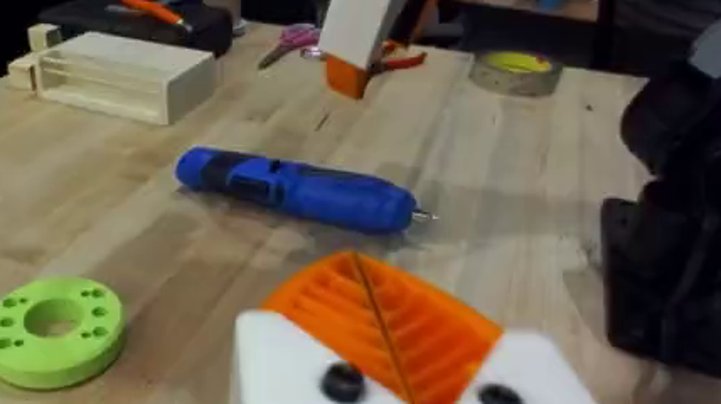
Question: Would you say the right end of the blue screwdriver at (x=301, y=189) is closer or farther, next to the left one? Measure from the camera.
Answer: closer

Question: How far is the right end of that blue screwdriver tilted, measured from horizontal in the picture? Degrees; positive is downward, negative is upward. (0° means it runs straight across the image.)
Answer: 12

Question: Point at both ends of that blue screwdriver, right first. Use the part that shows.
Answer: (x=433, y=218) and (x=177, y=162)

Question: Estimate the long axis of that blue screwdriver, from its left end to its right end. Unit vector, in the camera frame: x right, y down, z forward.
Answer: (0.96, 0.22, -0.19)

